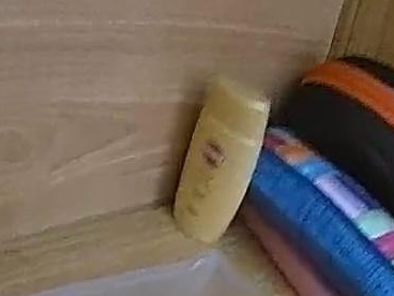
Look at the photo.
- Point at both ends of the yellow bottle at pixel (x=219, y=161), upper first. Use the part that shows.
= (x=242, y=84) and (x=194, y=238)
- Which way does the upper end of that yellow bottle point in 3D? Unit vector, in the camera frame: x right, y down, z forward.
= x=0.28, y=-0.87, z=-0.40
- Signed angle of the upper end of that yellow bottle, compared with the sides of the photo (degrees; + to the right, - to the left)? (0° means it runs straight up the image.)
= 17
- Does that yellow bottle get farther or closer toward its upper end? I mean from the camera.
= closer
